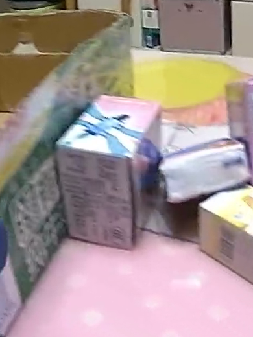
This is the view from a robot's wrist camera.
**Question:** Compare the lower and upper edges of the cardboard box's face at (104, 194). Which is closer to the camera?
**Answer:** The upper edge.

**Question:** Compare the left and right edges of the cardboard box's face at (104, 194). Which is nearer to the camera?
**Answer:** The right edge.

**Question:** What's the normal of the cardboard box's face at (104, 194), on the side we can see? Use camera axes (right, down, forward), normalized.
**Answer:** (-0.32, 0.52, -0.79)

